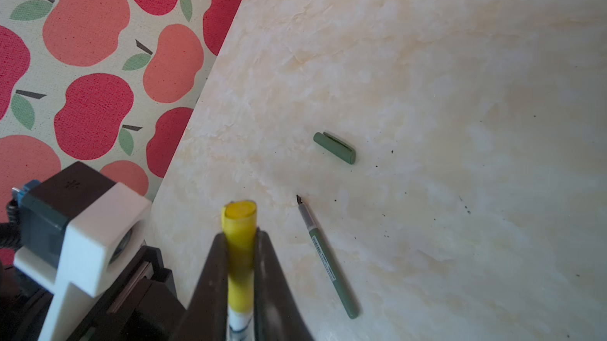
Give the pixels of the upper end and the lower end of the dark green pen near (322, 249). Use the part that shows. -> (296, 195) and (356, 317)
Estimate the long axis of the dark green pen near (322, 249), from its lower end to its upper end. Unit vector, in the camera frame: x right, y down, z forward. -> (-0.43, -0.76, 0.49)
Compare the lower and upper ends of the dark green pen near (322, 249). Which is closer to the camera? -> The lower end
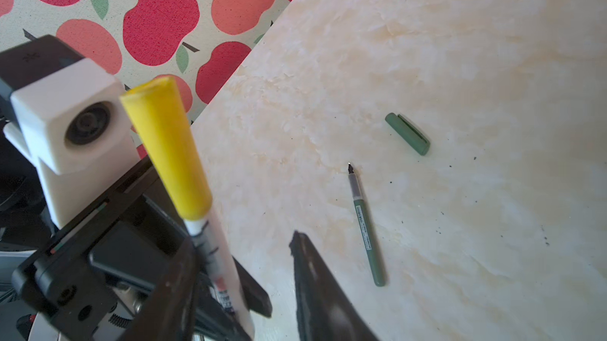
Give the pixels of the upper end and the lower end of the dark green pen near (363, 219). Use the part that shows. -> (348, 163) and (381, 286)
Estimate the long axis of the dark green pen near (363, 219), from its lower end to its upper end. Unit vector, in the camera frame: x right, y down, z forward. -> (-0.12, -0.91, 0.40)
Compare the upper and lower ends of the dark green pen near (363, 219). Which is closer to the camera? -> The lower end
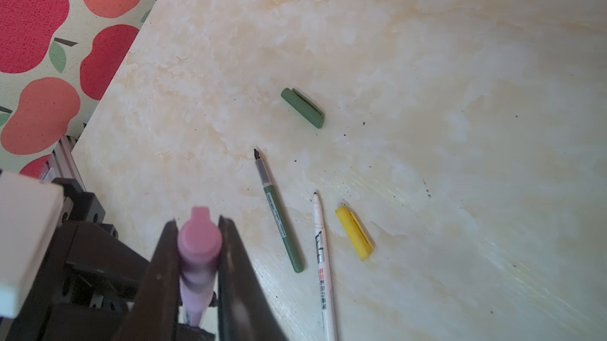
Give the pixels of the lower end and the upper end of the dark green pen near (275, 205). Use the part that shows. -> (300, 272) and (254, 149)
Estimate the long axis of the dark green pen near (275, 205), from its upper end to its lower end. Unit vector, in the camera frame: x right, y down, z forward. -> (0.39, 0.90, -0.22)
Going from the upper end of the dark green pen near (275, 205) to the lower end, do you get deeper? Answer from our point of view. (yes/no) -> No
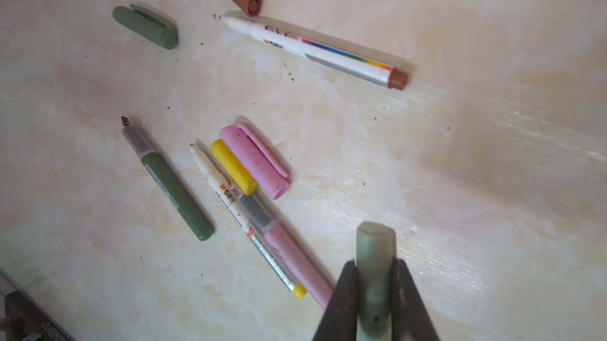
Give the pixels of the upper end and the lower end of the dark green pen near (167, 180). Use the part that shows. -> (121, 117) and (209, 237)
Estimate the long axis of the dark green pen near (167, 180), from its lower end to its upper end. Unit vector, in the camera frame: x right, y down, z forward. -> (-0.65, -0.73, 0.22)
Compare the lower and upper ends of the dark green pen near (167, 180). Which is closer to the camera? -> The lower end
